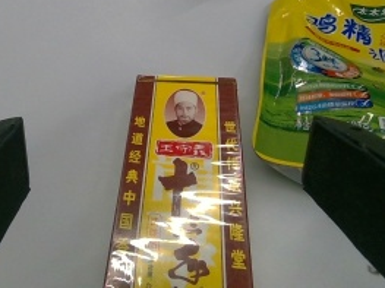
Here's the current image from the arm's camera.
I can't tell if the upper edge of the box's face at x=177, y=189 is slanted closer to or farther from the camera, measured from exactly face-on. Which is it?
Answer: Farther from the camera.
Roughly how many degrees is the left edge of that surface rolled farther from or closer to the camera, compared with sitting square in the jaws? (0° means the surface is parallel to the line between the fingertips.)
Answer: 4° farther from the camera.
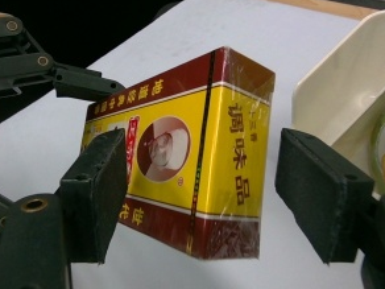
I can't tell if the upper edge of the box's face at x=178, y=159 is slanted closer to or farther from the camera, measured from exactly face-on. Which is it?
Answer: Farther from the camera.
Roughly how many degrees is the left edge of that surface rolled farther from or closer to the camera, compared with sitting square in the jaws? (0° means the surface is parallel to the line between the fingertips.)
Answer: 51° farther from the camera.
